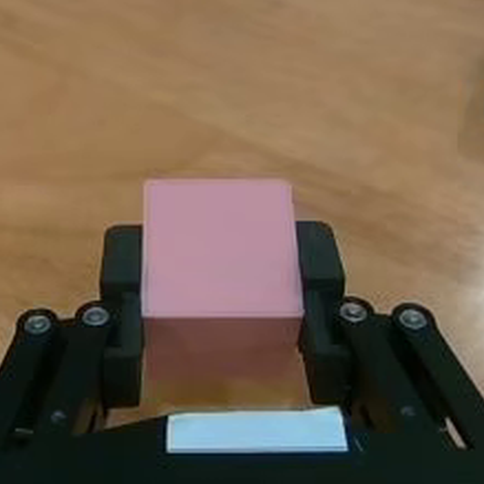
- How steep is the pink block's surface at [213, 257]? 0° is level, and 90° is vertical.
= 8°.
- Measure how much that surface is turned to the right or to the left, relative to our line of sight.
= To the right by 1°.
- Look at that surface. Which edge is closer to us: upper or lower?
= The lower edge.
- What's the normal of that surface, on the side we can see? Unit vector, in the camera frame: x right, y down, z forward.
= (0.04, -0.60, -0.80)
